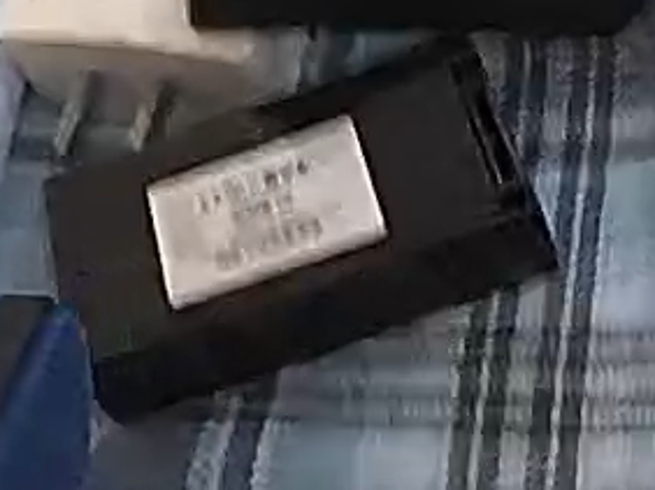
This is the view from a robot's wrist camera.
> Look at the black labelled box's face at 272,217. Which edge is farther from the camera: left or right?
left
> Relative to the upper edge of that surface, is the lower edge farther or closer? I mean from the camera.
closer
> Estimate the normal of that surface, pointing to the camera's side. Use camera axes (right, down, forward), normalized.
x=-0.26, y=-0.45, z=-0.85
